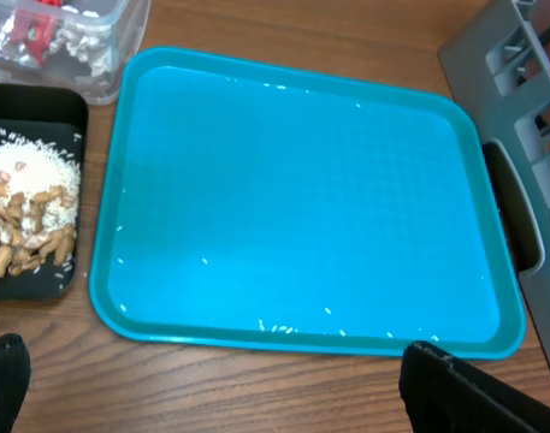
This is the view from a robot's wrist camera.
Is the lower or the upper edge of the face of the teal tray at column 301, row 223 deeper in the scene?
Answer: the upper edge
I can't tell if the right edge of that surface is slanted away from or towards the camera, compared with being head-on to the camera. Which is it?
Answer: away from the camera
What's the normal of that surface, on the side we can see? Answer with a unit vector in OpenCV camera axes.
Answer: [0.33, -0.36, -0.87]
